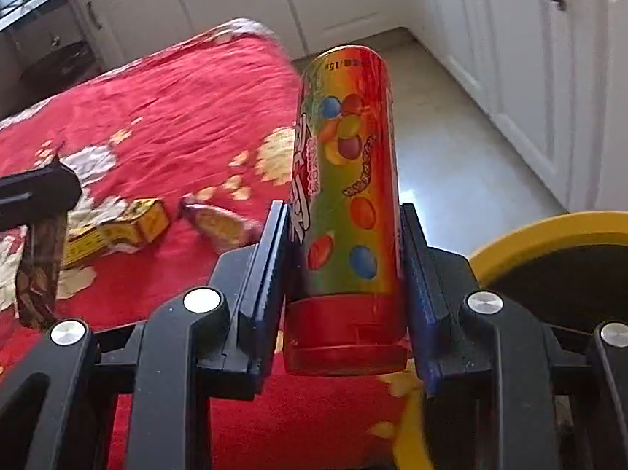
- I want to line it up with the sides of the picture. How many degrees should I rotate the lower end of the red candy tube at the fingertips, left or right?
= 0 degrees
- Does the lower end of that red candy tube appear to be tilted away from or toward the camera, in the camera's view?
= Toward
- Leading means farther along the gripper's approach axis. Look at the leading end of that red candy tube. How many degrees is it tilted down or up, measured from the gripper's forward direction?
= Up by 39 degrees
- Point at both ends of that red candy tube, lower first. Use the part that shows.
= (345, 376) and (346, 45)
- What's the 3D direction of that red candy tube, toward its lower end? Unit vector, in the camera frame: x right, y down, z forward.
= x=-0.04, y=0.94, z=-0.34
